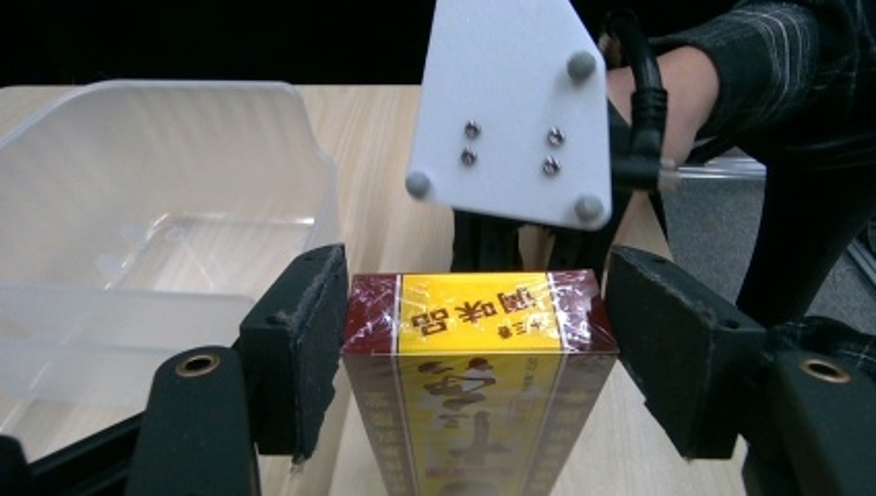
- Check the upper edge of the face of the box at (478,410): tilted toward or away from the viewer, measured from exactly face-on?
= toward the viewer
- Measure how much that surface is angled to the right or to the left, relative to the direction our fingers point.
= 0°
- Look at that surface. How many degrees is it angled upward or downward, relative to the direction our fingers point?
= downward by 26°
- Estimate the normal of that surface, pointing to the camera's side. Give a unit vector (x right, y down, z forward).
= (-0.01, 0.69, -0.72)
